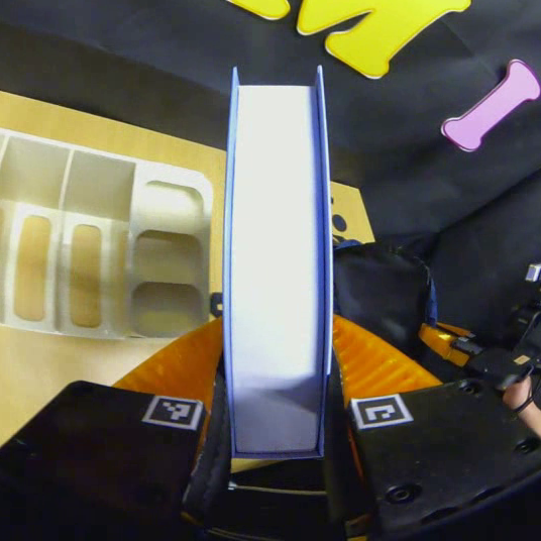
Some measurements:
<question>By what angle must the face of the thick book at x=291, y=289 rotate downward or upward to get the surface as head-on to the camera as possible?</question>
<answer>turn it 4° up</answer>
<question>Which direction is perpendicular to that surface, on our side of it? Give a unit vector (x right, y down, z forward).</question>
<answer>x=-0.02, y=0.01, z=-1.00</answer>
